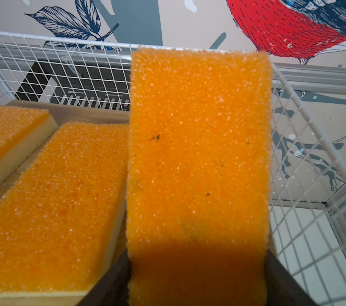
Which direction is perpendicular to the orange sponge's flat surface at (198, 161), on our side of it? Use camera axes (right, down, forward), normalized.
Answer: [-0.15, 0.01, -0.99]
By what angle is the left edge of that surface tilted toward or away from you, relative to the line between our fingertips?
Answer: Away by 1 deg.
